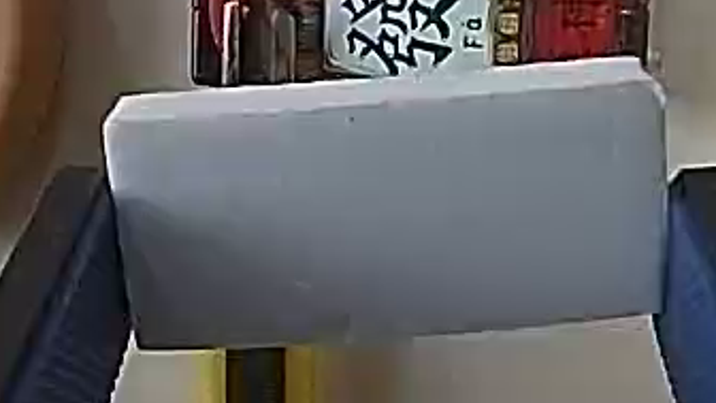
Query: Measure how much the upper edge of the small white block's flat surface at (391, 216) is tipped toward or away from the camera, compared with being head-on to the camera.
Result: toward the camera by 20 degrees
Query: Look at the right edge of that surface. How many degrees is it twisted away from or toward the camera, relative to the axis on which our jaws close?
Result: 0 degrees
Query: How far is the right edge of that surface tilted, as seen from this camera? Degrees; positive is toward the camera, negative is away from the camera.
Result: 0
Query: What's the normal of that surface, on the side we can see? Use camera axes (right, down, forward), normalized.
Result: [-0.03, 0.34, -0.94]
